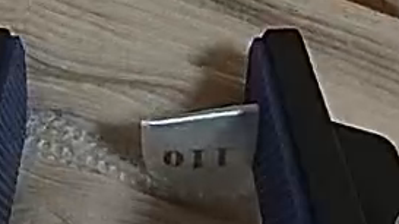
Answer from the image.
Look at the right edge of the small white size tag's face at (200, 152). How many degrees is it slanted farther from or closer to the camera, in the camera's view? 4° closer to the camera
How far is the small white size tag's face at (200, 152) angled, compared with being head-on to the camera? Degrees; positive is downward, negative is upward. 42
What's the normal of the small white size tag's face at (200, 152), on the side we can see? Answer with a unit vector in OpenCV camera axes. (-0.06, 0.64, -0.77)
